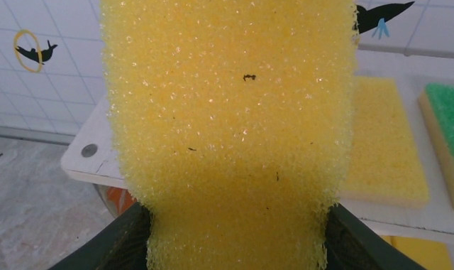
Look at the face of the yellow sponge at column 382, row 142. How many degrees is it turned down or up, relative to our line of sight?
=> Up by 37 deg
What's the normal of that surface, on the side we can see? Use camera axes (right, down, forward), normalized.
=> [-0.03, -0.57, -0.82]
